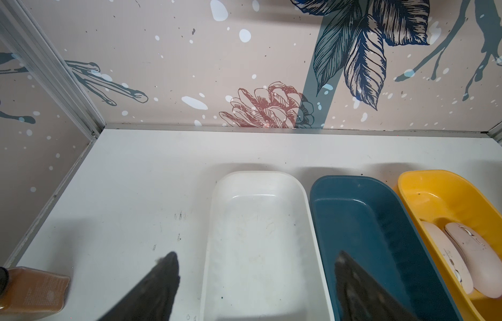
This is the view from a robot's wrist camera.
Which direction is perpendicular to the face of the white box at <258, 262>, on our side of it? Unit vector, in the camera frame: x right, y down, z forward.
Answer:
[0.04, -0.60, -0.80]
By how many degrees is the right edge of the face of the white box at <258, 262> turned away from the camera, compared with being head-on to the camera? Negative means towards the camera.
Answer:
4
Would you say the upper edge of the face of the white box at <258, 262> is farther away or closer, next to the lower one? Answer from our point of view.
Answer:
Farther away.
